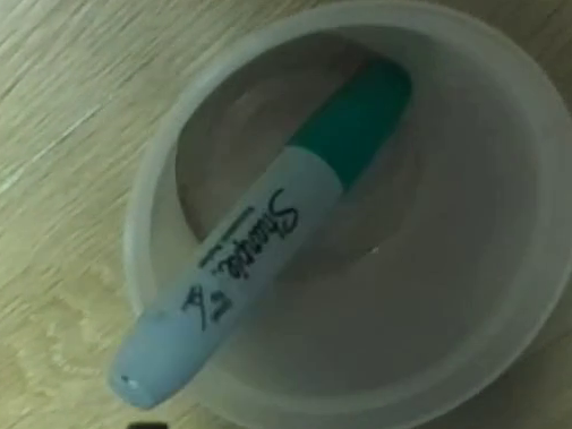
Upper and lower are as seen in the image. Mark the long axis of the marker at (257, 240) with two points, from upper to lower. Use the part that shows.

(395, 62) and (130, 404)

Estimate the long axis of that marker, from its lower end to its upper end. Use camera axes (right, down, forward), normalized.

x=0.53, y=-0.68, z=0.50

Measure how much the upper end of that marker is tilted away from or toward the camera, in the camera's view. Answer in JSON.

{"direction": "away", "degrees": 29}

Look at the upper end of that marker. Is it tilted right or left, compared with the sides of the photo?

right

